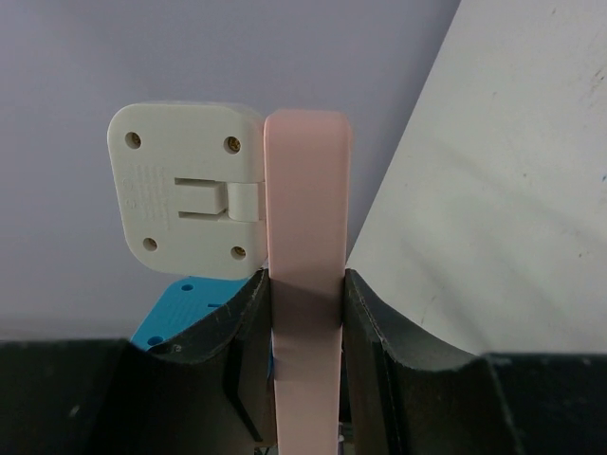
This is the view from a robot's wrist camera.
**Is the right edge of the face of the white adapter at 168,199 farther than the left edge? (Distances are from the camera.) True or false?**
false

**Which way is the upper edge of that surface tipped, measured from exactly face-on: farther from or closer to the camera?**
closer to the camera

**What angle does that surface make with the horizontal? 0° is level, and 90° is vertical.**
70 degrees

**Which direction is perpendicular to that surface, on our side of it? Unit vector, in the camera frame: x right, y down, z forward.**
[-0.17, 0.35, -0.92]

